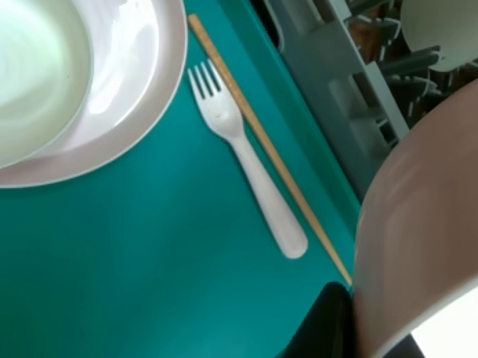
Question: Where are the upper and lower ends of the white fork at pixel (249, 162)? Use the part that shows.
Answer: (195, 66) and (302, 255)

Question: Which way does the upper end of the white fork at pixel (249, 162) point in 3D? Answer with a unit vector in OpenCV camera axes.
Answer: x=-0.48, y=-0.86, z=-0.18

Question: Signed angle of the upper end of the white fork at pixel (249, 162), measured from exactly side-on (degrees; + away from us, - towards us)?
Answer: -10

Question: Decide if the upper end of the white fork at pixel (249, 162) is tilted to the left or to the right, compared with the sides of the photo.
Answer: left

